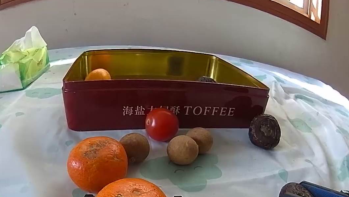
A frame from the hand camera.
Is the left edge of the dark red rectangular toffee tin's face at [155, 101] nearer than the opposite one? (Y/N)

Y

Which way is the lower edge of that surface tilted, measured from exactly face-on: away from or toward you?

away from me

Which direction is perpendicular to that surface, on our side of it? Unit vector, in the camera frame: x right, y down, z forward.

[0.26, 0.37, -0.89]

